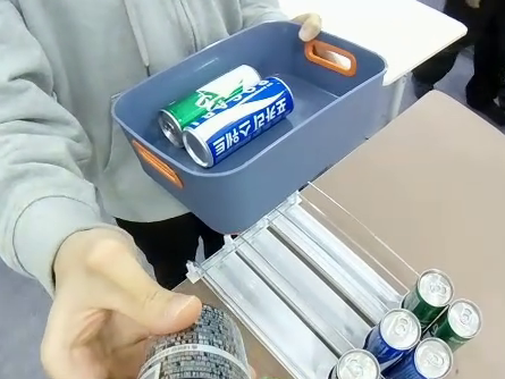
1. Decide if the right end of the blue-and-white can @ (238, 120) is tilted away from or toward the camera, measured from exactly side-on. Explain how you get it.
Ends: right (289, 88); left (188, 154)
Axis, left to right (right, down, forward): (0.73, -0.56, 0.39)
Result: away
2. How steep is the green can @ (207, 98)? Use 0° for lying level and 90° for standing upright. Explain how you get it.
Ends: left (160, 128); right (255, 69)
Axis, right to left (right, down, forward): (-0.73, 0.56, -0.40)
Up: (-0.02, -0.62, -0.78)
Result: 1 deg
